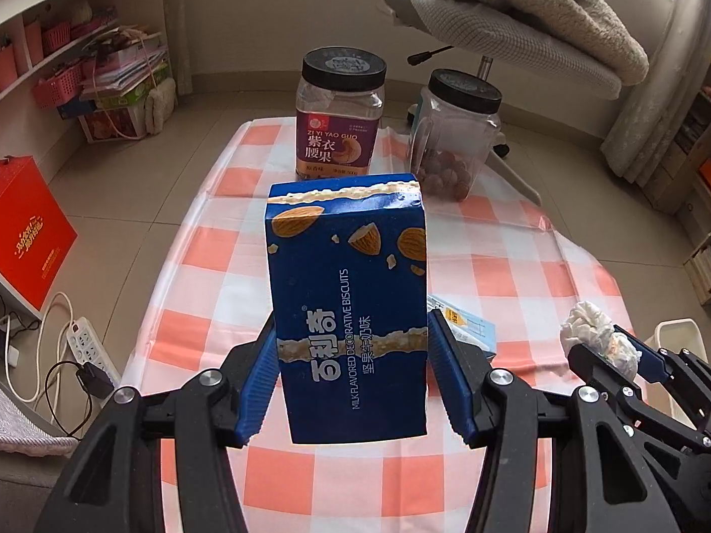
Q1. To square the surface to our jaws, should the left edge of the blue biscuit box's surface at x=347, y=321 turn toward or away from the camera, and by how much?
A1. 0 degrees.

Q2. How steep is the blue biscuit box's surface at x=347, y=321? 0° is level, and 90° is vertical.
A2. 41 degrees.

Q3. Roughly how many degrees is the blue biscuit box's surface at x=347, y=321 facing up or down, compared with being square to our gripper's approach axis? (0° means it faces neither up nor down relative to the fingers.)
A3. Up by 13 degrees.

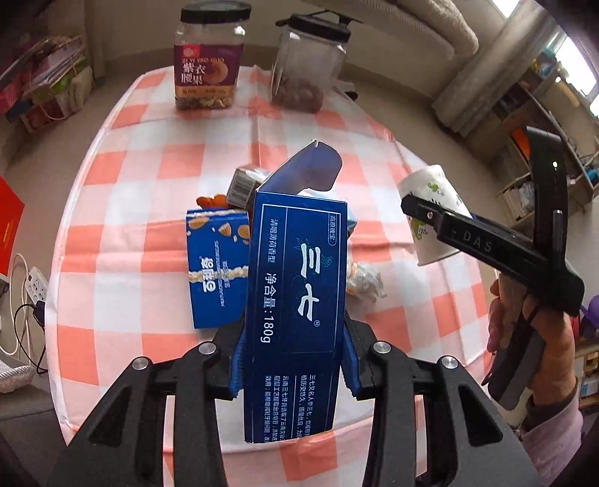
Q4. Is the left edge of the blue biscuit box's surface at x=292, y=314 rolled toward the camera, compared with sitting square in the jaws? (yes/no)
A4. Yes.

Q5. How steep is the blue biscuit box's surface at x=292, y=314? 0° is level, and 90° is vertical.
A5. 17 degrees.

